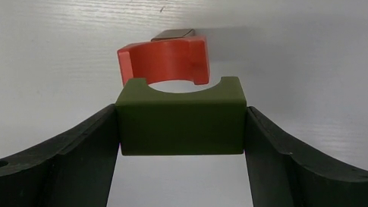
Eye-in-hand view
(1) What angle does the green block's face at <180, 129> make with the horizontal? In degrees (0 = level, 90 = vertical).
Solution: 5°
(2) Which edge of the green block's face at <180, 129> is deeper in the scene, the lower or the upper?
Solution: lower
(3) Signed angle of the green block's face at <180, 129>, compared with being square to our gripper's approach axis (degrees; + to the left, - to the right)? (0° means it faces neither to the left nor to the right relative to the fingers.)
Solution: 1
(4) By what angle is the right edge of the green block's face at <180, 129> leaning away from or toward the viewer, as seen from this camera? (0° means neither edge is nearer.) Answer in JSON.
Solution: {"direction": "toward", "degrees": 4}
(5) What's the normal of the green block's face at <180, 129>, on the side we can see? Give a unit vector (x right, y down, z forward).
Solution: (-0.05, 0.41, -0.91)
